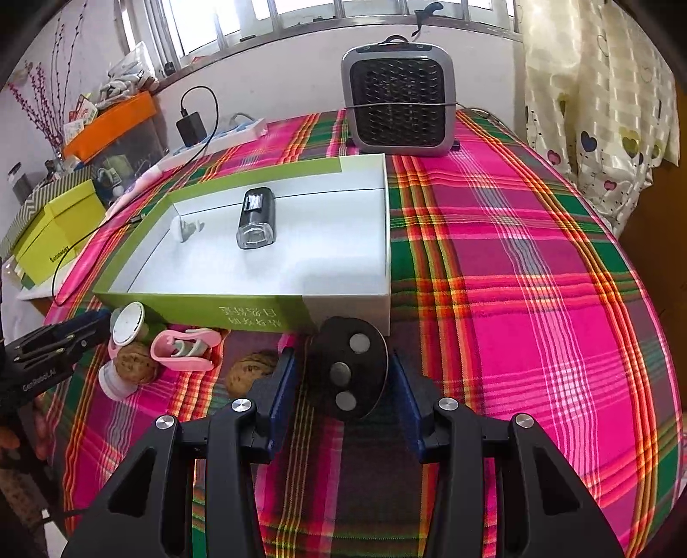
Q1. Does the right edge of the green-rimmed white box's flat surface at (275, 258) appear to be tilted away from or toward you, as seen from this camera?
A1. Toward.

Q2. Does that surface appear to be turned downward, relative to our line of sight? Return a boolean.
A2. False

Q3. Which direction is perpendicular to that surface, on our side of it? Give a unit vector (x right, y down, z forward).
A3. (-0.15, -0.63, -0.76)

